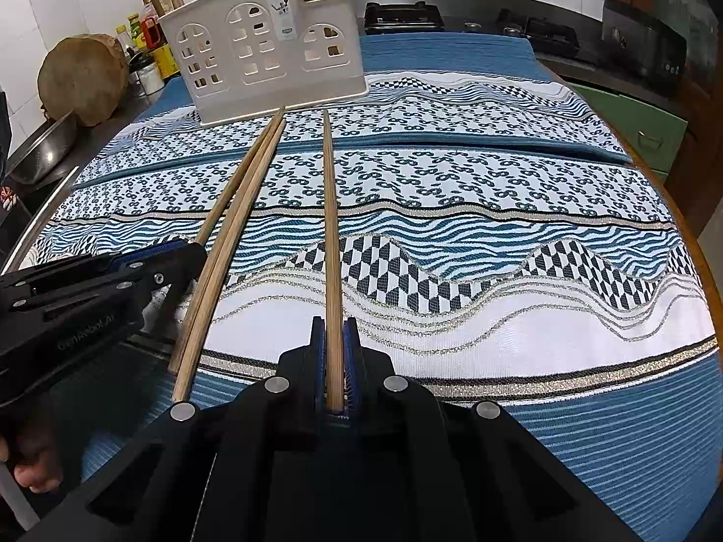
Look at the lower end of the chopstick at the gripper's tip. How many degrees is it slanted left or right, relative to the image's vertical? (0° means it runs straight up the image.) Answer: 2° right
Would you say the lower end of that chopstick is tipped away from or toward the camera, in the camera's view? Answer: toward the camera
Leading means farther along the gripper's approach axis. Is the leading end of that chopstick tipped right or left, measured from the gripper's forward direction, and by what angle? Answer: 1° left
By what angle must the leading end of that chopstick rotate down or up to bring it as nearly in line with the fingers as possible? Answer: turn it 36° down
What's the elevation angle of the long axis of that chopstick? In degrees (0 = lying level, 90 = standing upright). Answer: 1°
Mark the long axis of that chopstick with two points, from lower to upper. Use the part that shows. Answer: (336, 413) and (326, 110)
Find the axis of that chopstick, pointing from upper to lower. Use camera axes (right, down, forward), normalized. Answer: (0.09, 0.81, -0.57)
